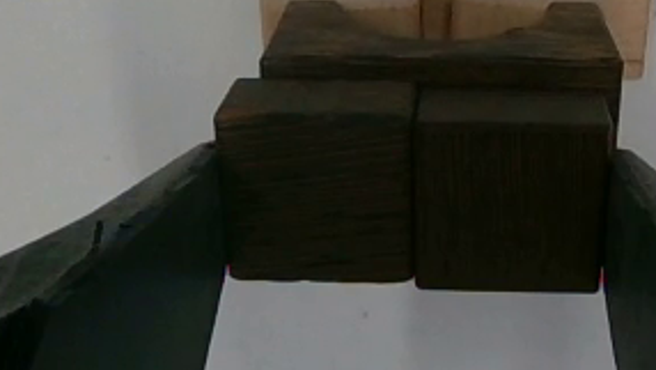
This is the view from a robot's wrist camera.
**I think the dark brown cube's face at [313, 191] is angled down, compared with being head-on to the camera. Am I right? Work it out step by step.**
Normal (right, down, forward): x=-0.14, y=0.43, z=-0.89
Result: Yes.

